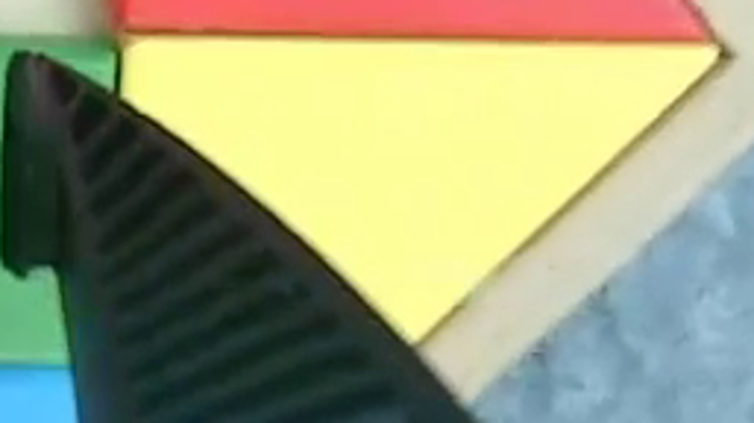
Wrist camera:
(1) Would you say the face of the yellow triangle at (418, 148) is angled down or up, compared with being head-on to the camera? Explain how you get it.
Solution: Normal (right, down, forward): (0.29, 0.38, -0.88)
Result: Down
